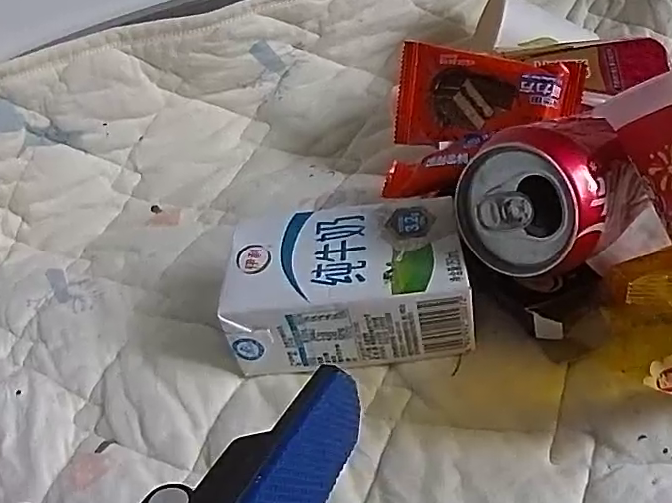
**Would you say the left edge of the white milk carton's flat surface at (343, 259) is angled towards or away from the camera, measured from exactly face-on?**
Away from the camera.

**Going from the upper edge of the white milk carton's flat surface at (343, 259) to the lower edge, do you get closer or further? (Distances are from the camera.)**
Closer.

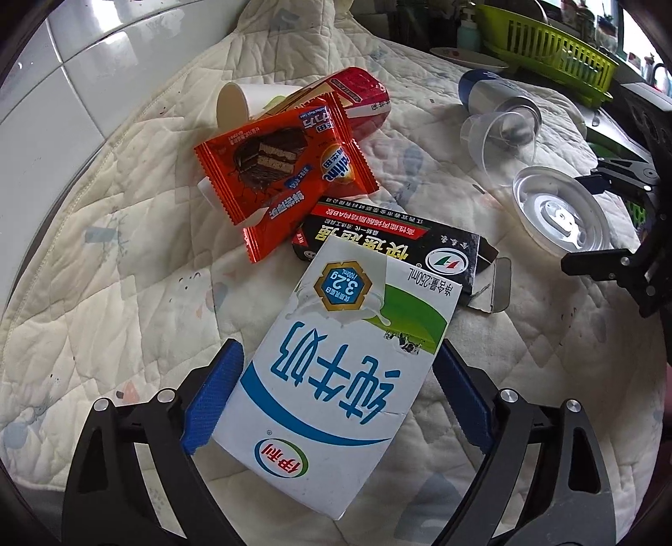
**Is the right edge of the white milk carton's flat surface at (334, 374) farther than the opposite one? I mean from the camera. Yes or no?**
No.

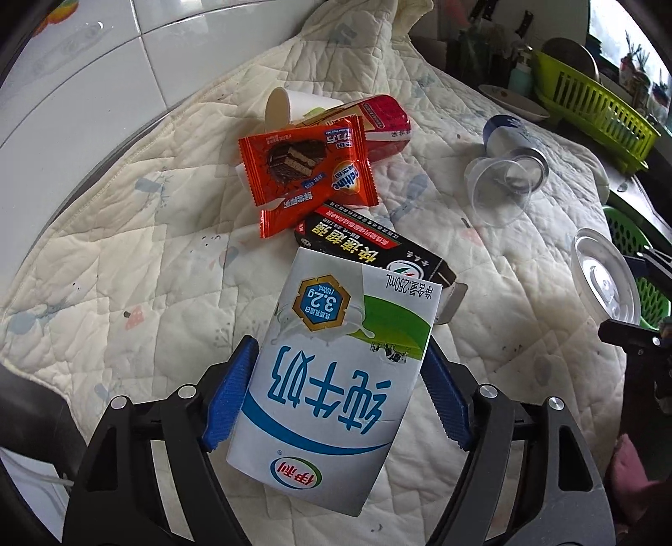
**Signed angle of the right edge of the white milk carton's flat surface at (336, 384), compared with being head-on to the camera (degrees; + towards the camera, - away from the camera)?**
7

